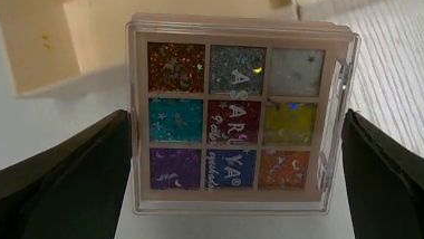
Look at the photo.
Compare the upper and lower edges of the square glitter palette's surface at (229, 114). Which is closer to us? The upper edge
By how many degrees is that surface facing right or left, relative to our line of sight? Right by 2 degrees
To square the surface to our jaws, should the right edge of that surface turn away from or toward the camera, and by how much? Turn it toward the camera by 6 degrees
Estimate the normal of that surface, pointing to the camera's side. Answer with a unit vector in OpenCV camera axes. x=0.00, y=0.44, z=-0.90
